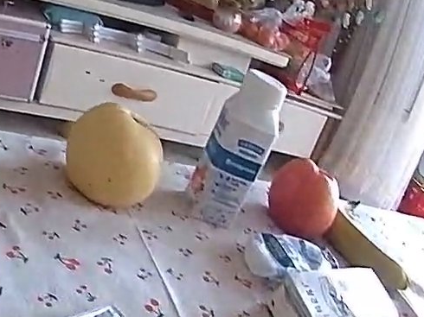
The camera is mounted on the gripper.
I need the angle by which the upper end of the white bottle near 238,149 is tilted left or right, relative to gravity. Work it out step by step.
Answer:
Ends: upper 269,76; lower 203,220
Axis, lower to upper (right, down, forward): (0.43, -0.87, -0.26)
Up: (0.41, -0.85, -0.33)
Result: 1° right
